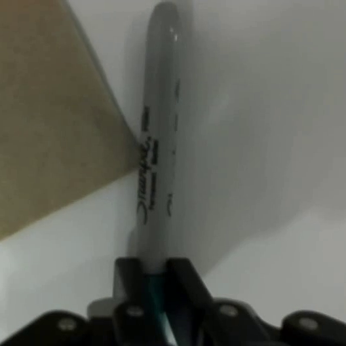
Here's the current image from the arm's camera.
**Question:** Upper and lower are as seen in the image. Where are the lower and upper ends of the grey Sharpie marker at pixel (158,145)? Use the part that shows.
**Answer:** (150,274) and (166,1)

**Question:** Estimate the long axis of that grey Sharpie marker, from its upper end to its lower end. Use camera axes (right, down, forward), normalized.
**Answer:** x=-0.05, y=0.99, z=0.11

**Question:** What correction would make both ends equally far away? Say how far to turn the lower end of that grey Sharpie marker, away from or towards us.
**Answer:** Turn it towards us by 4 degrees.

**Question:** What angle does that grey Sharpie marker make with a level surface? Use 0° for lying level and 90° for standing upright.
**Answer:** 5 degrees.

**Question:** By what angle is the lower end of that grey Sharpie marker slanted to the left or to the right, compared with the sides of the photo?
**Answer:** Left by 3 degrees.

